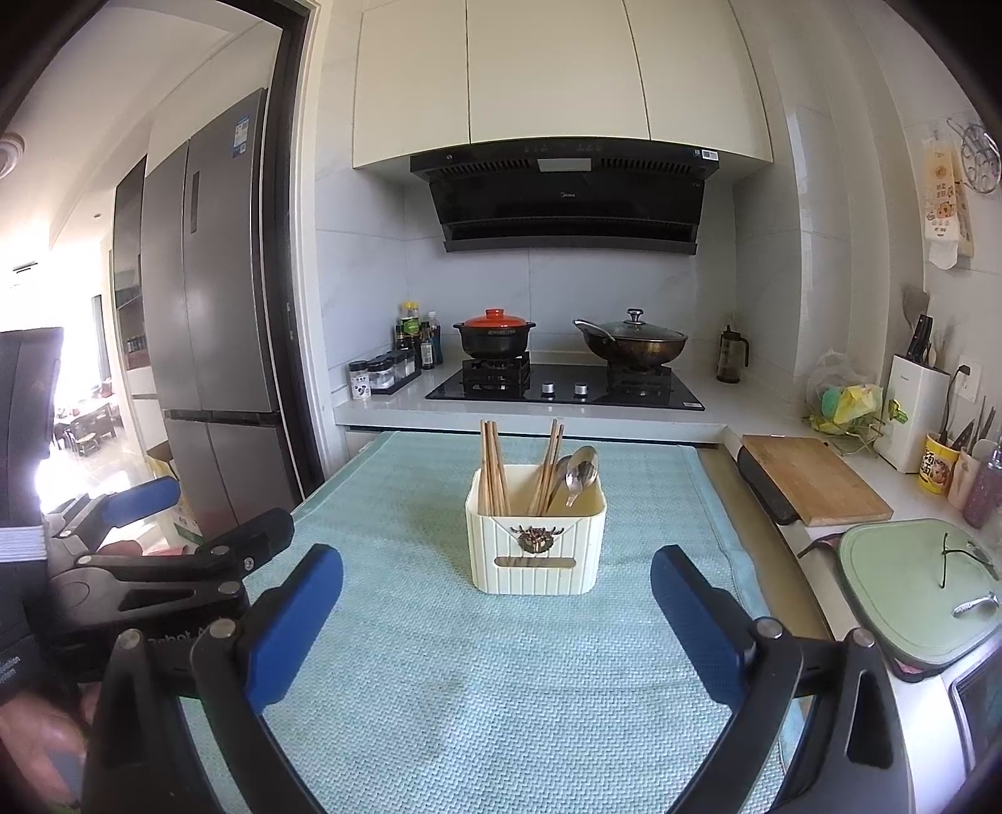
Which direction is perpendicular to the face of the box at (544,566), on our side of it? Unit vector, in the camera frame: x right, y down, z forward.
(-0.08, 0.33, -0.94)
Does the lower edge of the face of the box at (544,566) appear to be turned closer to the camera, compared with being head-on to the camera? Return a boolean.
false
